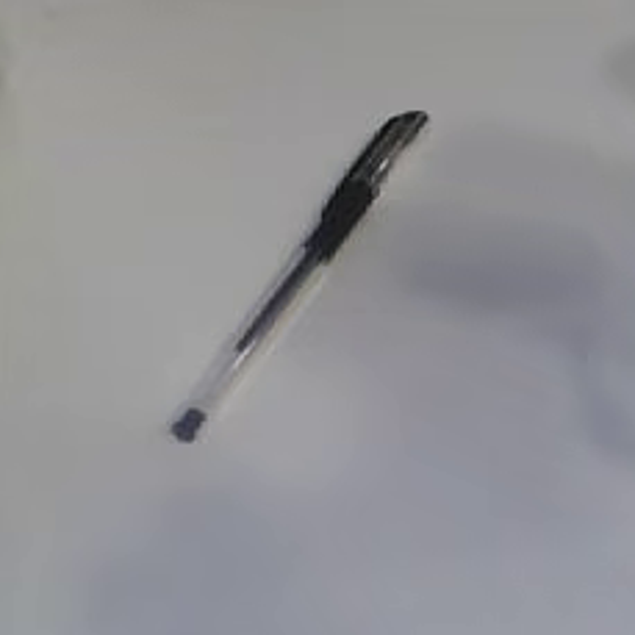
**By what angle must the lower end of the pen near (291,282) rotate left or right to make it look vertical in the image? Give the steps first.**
Ends: lower (177,438); upper (418,109)
Result: Turn it 36° right.

